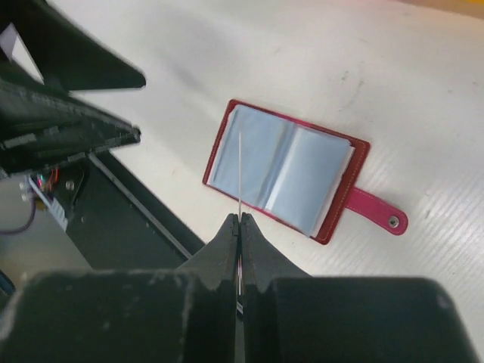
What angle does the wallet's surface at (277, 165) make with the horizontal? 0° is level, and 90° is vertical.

4°.

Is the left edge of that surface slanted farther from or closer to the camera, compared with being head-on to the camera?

Farther.

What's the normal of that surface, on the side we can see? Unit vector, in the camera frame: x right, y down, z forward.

[-0.53, 0.01, -0.85]

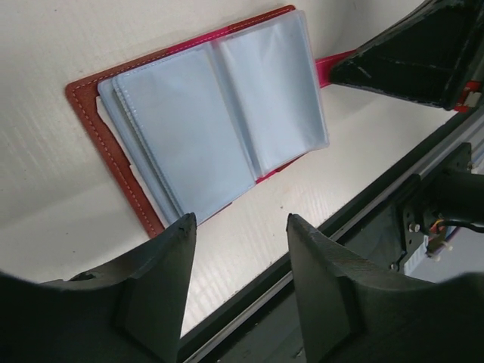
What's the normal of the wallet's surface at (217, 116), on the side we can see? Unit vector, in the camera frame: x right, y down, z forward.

[0.57, 0.15, -0.81]

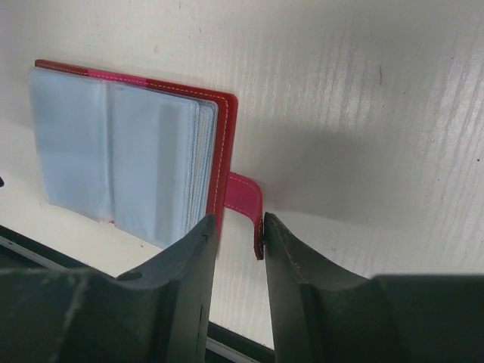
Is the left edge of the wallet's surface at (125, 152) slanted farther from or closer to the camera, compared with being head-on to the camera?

Farther.

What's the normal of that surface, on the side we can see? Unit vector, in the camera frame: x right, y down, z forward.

[-0.45, 0.27, -0.85]

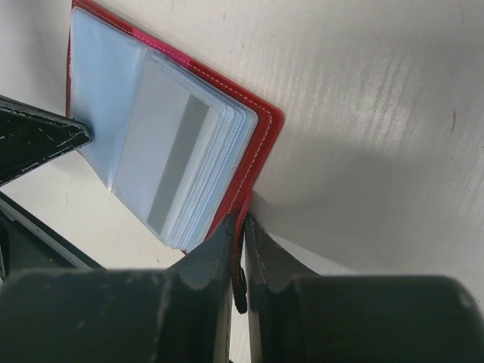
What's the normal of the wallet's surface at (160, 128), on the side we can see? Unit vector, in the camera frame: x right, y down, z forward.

[-0.56, 0.19, -0.81]

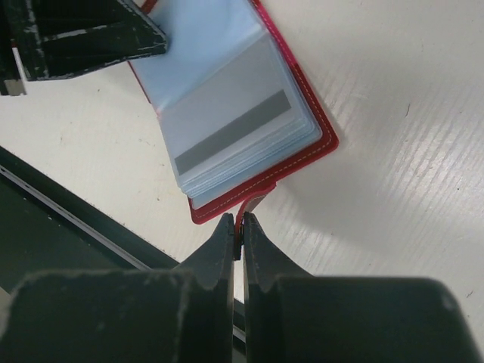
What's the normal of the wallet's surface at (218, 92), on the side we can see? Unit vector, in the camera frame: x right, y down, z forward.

[-0.38, 0.04, -0.92]

